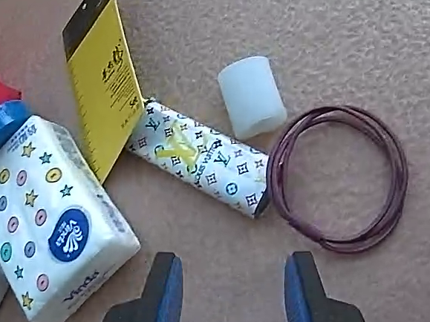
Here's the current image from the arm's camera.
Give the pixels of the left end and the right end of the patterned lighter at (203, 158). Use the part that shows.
(134, 122) and (273, 194)
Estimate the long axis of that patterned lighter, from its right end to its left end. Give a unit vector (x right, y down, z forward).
(-0.79, -0.41, 0.46)
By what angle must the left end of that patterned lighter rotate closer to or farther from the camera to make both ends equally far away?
Turn it closer to the camera by 29 degrees.
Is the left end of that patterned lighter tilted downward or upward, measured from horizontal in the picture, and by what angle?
Up by 28 degrees.
